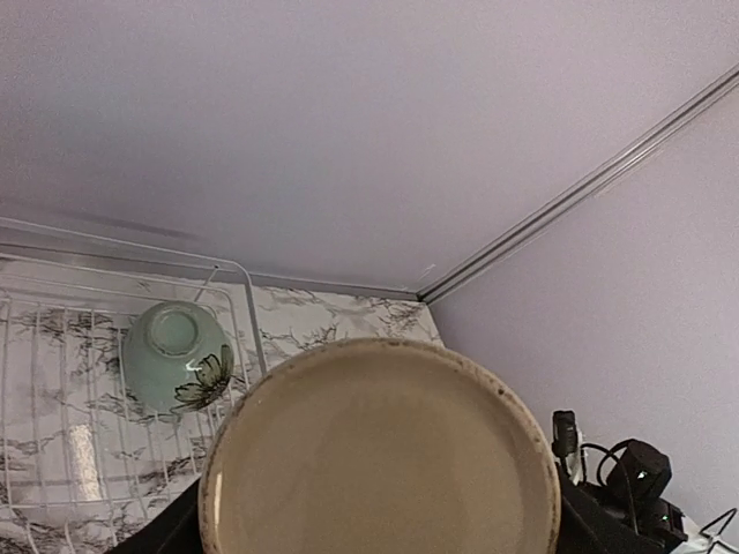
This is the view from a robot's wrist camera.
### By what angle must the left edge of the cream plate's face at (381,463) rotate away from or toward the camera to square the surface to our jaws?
Turn it 6 degrees away from the camera.

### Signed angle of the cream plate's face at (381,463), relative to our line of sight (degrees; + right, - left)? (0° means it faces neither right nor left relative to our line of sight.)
6

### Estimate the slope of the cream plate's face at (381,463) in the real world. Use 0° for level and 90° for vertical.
44 degrees.

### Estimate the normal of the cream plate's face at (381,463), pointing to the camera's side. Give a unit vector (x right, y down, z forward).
x=0.07, y=-0.40, z=-0.91

